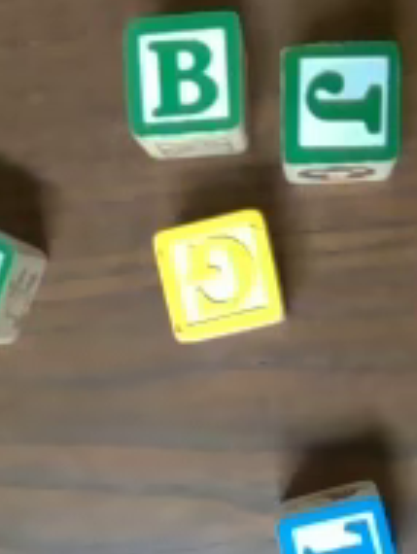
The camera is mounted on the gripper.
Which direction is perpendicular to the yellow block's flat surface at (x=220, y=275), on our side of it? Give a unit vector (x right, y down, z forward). x=-0.11, y=-0.05, z=-0.99
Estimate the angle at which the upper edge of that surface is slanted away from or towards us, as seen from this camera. 3° away from us.
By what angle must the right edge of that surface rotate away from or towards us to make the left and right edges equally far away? Turn it 6° away from us.
